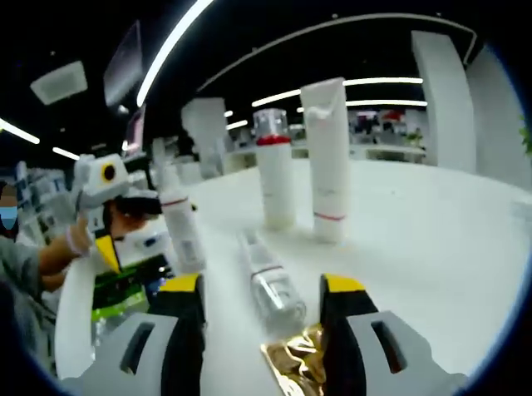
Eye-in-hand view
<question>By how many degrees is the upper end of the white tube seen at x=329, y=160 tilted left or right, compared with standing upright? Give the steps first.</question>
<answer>Ends: upper x=319, y=79; lower x=329, y=242
Axis, lower to upper (right, down, forward): (-0.11, -0.96, -0.27)
Up: (-0.12, -0.95, -0.30)
Result: 0 deg</answer>
